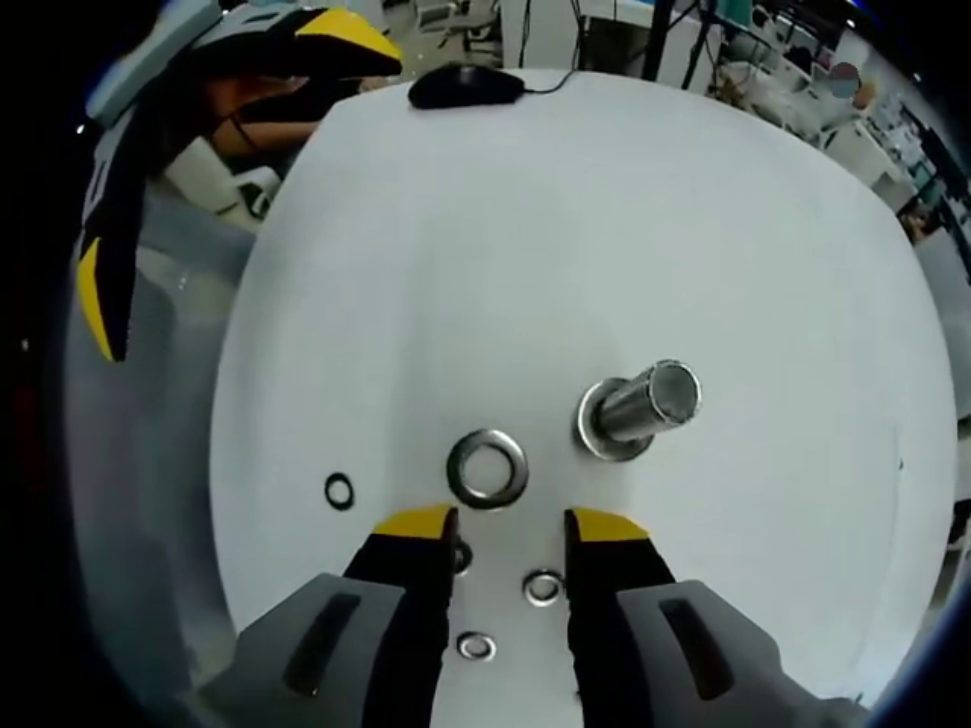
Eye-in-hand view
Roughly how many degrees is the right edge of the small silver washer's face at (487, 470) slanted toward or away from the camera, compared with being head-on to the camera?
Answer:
toward by 5°
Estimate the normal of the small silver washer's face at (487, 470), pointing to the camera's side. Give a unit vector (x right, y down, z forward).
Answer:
[-0.09, -0.30, -0.95]
